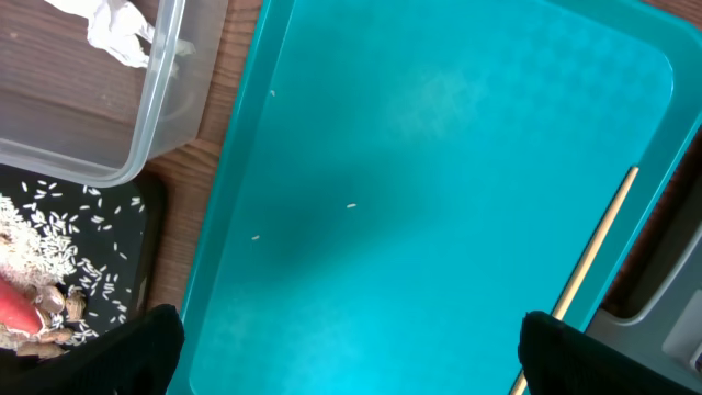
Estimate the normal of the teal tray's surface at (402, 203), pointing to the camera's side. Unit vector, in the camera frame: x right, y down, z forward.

(0.03, 0.23, -0.97)

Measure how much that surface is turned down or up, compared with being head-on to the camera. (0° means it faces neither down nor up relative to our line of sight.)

15° down

